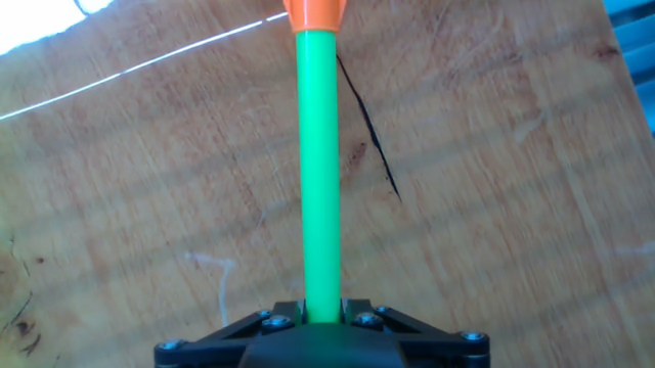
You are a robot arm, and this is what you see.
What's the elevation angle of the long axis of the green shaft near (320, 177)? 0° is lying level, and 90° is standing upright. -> 4 deg.
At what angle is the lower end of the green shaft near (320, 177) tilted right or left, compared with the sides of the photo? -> Right by 2 deg.
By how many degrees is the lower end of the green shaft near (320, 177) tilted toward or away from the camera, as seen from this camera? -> Away from the camera by 4 deg.
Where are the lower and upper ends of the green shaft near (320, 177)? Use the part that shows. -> (325, 322) and (315, 30)
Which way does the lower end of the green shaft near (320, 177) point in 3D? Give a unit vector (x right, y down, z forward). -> (0.03, 1.00, 0.08)
